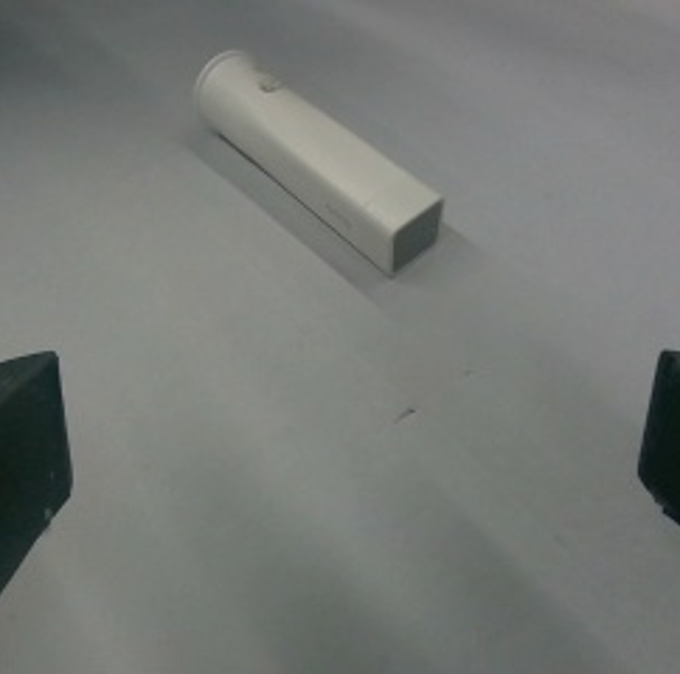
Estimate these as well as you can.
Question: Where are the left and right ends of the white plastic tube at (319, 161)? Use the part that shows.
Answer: (203, 71) and (429, 246)

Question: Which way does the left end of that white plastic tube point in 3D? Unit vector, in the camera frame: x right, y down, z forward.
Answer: x=-0.67, y=-0.64, z=0.38

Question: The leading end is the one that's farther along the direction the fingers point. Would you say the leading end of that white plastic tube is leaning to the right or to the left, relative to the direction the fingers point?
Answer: Left

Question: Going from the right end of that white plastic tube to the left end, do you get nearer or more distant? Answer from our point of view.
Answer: More distant

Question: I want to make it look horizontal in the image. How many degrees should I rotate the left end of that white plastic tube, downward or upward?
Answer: Turn it down by 38°

